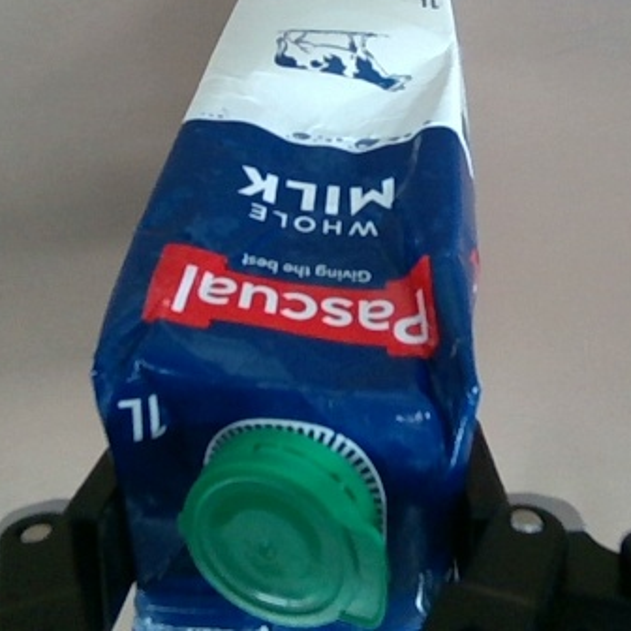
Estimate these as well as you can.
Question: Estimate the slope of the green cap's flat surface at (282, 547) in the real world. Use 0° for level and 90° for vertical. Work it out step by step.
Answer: Normal (right, down, forward): [-0.19, 0.53, -0.83]
Up: [-0.02, 0.56, -0.83]
Result: 10 deg

